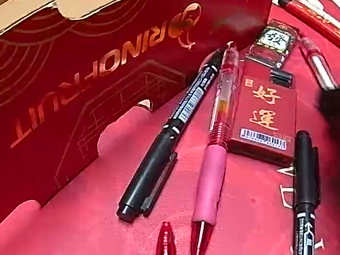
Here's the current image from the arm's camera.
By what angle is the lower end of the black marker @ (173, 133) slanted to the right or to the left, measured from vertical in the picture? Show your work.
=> Ends: lower (125, 221); upper (222, 47)
Result: to the left by 29°
